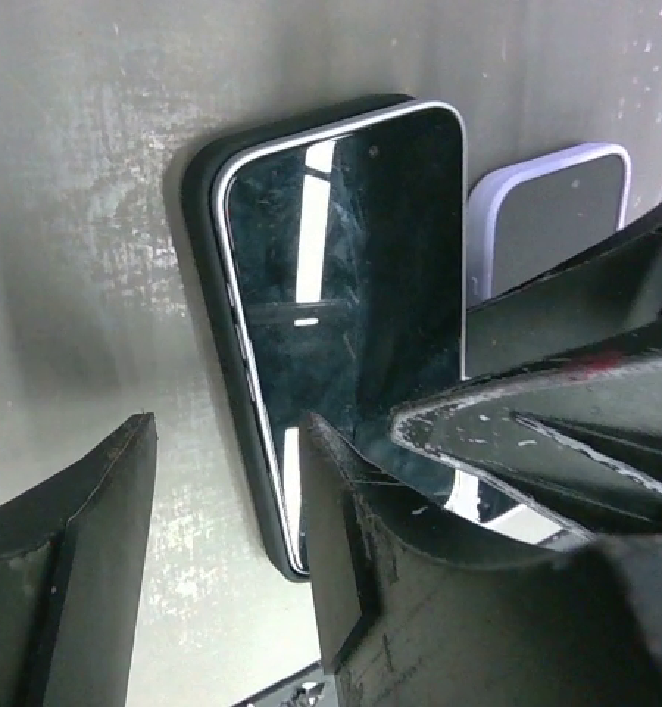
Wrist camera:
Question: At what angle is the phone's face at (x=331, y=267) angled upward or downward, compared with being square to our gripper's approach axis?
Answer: 27 degrees upward

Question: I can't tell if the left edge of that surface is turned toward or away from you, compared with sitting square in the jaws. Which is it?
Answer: Toward me

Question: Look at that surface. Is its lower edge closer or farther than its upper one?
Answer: Farther

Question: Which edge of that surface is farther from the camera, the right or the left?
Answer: The right edge

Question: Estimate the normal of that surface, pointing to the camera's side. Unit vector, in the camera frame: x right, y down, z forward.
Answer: [0.58, 0.34, -0.74]

